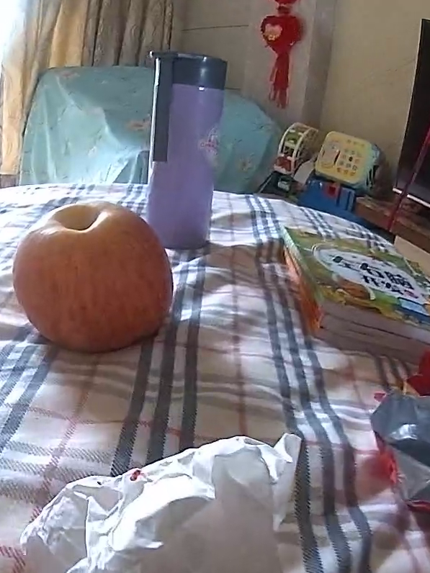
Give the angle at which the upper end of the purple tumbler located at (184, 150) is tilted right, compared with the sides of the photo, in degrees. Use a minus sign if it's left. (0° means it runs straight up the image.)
8

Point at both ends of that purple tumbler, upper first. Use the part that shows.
(198, 54) and (170, 250)

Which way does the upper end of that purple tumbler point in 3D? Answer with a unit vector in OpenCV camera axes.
x=0.19, y=-0.89, z=-0.40

